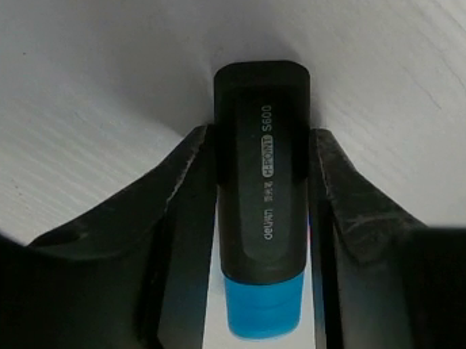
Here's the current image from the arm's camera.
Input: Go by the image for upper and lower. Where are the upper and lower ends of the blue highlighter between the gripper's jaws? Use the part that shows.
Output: (x=268, y=60) and (x=257, y=339)
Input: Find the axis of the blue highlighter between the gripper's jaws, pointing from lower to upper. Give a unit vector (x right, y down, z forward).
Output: [0.01, -0.87, -0.49]
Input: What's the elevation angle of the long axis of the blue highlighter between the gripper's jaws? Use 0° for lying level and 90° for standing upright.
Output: 16°
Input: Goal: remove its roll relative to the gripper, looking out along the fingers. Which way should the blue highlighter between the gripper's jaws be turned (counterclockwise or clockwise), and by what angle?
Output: turn it 3° counterclockwise
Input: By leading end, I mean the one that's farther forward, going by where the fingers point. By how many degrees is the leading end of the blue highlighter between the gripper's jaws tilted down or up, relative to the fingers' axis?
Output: 58° up
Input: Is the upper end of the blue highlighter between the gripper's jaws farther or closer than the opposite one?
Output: closer
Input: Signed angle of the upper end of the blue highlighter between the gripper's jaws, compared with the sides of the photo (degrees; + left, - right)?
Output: -2
